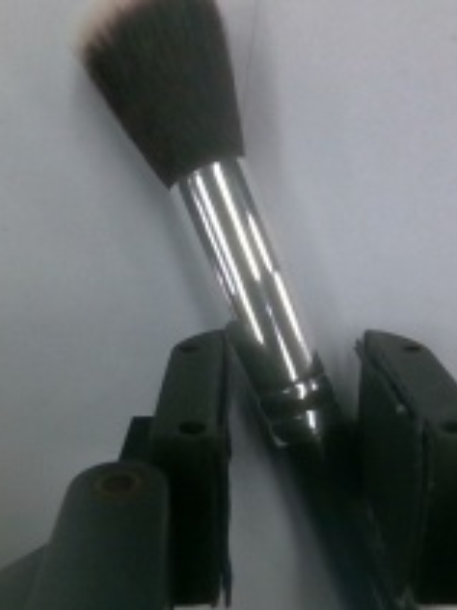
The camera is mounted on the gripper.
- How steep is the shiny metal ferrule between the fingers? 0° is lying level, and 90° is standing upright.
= 1 deg
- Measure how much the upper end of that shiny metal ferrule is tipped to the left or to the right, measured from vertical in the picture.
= 20 deg left
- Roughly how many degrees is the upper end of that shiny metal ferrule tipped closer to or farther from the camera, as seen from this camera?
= 3 deg farther
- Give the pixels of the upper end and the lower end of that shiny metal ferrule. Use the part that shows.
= 209,164 and 308,440
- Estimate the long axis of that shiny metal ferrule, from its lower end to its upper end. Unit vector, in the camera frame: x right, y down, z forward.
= [-0.34, -0.94, 0.07]
